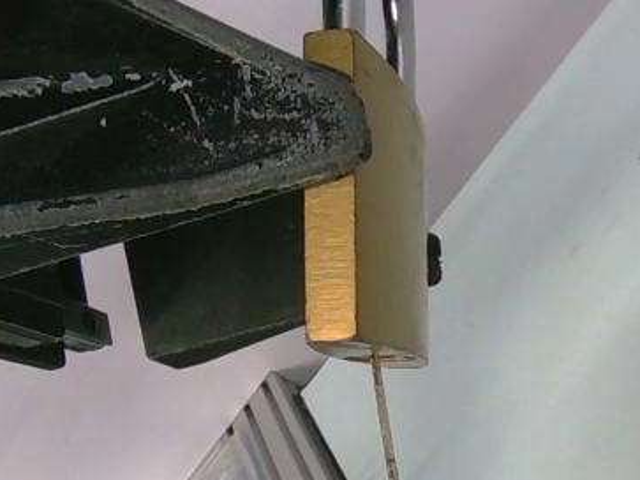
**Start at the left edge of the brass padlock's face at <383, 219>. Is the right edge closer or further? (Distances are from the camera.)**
Further

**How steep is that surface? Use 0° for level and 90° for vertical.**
68°

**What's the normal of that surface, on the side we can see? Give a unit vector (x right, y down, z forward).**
(0.85, -0.07, -0.52)

